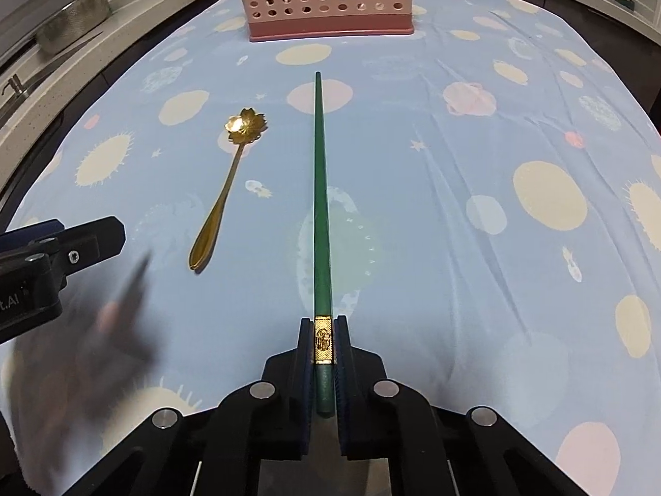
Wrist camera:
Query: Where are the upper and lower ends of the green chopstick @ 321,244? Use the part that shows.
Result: 318,72 and 326,417
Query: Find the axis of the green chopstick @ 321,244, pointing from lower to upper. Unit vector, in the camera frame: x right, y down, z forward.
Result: [-0.03, -0.84, 0.53]
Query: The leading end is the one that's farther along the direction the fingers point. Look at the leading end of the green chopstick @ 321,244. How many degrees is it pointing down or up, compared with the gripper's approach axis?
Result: Up by 43°
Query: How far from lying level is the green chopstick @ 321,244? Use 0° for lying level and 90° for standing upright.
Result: 2°
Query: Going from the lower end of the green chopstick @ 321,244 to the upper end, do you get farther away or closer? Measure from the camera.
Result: Farther away
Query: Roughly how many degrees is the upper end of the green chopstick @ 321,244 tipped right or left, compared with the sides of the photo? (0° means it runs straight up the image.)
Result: Left by 1°
